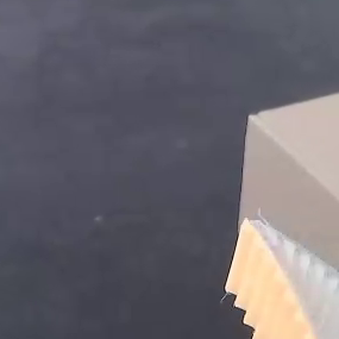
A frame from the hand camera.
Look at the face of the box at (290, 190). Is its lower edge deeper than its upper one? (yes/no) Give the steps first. Normal (right, down, forward): [-0.91, 0.22, -0.35]
Result: Yes.
